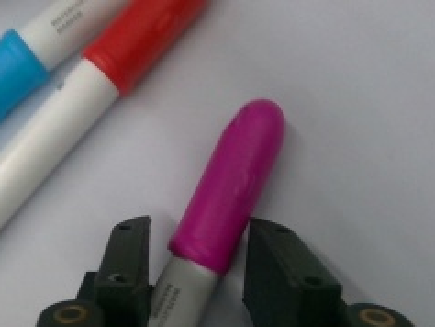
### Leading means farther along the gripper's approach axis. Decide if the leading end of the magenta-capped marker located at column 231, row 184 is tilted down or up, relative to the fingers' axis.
up

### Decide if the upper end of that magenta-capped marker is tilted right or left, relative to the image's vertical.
right

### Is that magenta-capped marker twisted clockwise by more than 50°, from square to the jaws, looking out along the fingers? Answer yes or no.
no

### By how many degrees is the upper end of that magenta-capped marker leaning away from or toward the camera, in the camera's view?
away from the camera by 13°

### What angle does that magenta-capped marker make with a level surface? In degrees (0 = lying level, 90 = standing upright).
1°

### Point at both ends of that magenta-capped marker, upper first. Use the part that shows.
column 268, row 100 and column 197, row 264

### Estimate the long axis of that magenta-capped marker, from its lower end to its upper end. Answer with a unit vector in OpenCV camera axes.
[0.38, -0.89, 0.24]

